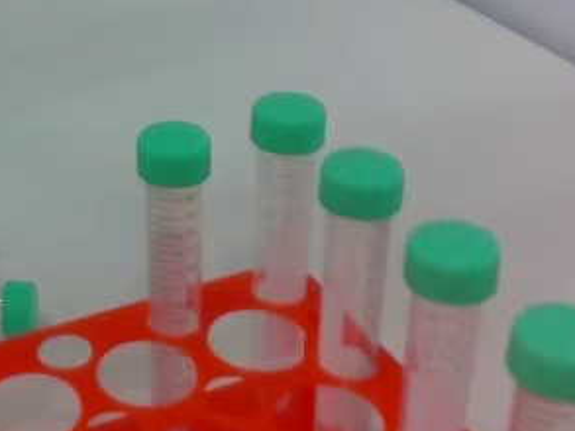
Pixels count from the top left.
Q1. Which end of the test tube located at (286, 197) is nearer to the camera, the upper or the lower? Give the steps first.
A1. Ends: lower (281, 303); upper (290, 93)
Axis, upper to lower (right, down, forward): (-0.05, 0.82, 0.56)
Result: Upper.

